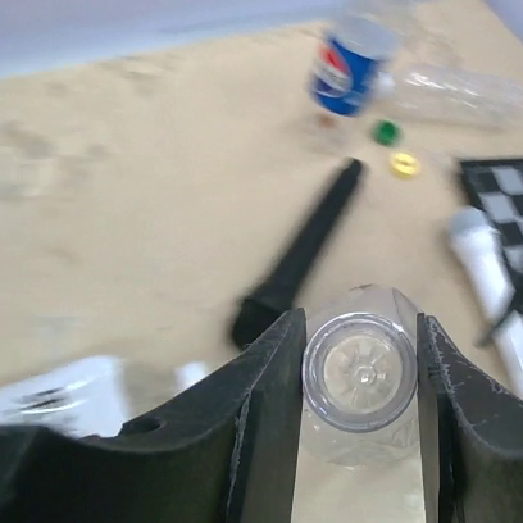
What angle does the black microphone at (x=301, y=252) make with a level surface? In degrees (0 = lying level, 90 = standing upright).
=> 6 degrees
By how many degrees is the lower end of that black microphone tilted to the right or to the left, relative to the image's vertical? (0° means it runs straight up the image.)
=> left by 33 degrees
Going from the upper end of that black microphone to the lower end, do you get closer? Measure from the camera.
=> yes
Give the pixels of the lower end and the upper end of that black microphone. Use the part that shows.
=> (x=238, y=347) and (x=360, y=162)
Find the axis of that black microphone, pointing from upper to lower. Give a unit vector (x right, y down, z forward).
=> (-0.48, 0.68, -0.55)
